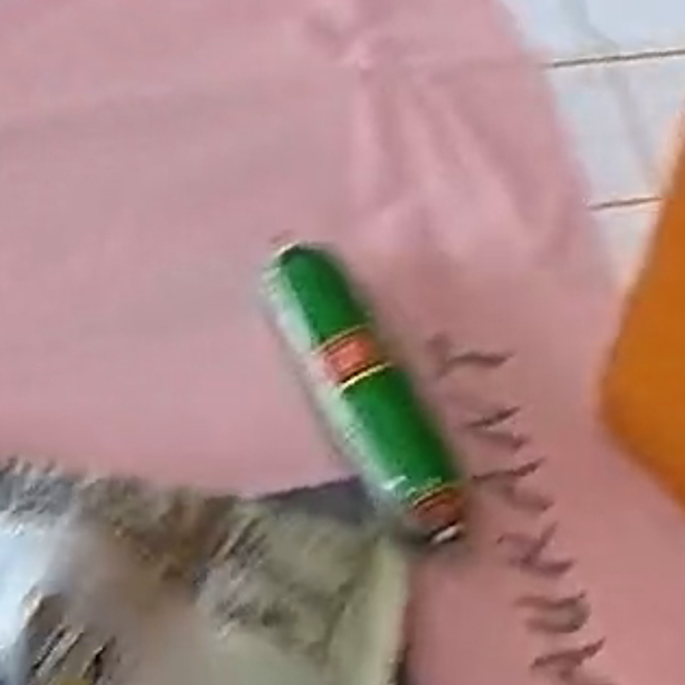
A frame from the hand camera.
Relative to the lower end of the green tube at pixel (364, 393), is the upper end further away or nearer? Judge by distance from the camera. further away
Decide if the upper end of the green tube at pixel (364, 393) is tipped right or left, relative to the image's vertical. left
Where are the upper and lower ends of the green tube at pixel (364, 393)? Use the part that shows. (281, 248) and (446, 538)
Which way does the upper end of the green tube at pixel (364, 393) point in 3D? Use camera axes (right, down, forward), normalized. x=-0.43, y=-0.75, z=0.50
